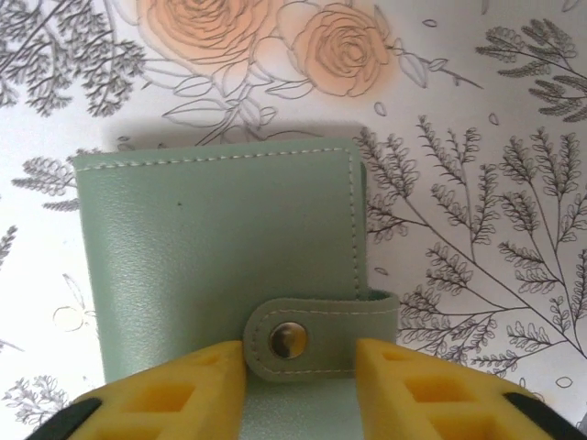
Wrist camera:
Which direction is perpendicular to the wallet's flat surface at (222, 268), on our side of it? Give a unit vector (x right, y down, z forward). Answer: [0.07, 0.07, -0.99]
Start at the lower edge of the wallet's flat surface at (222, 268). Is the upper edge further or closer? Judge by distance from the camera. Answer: closer
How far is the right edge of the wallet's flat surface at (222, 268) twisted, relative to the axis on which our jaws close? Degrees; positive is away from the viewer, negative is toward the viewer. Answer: 4
